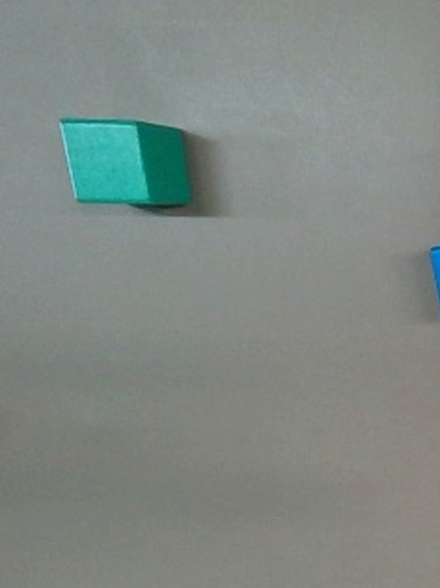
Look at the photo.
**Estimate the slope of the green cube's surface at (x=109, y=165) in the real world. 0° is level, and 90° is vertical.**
3 degrees

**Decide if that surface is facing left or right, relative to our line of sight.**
left

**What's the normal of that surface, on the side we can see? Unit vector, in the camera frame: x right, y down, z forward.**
x=-0.41, y=0.13, z=-0.90

